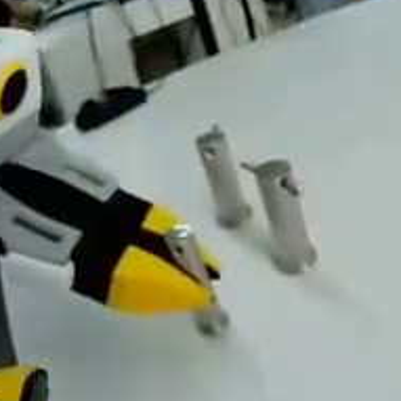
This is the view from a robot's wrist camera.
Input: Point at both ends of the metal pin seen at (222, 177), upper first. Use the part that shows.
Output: (208, 128) and (236, 226)
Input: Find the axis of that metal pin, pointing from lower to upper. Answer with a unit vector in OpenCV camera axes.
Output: x=-0.28, y=-0.83, z=-0.49
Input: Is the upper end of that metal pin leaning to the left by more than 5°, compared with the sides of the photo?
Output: yep
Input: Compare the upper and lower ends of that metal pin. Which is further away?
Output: the lower end
